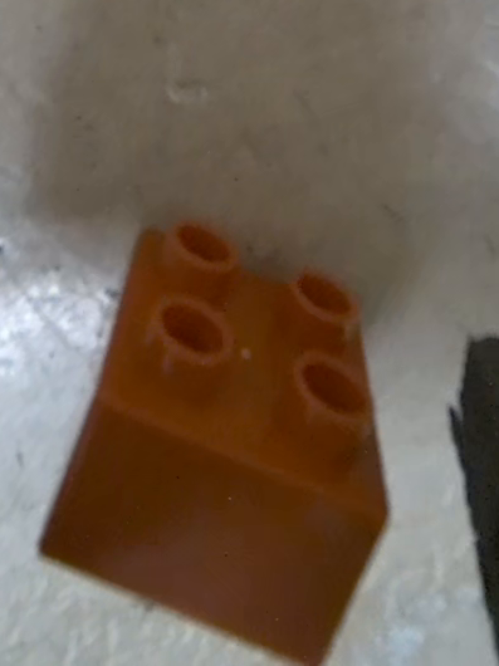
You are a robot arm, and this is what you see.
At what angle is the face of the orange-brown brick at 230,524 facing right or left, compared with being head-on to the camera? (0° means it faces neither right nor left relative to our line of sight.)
5 deg left.
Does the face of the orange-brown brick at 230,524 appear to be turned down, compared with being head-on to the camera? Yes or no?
Yes.
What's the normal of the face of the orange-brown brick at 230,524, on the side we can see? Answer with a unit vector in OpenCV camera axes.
[-0.05, 0.55, -0.83]
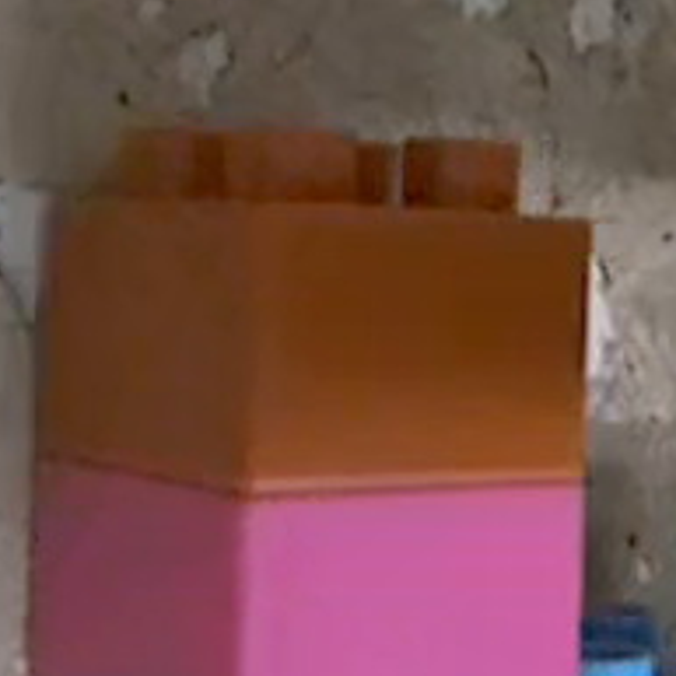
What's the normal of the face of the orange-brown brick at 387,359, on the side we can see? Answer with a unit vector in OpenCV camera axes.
[0.53, 0.05, -0.85]
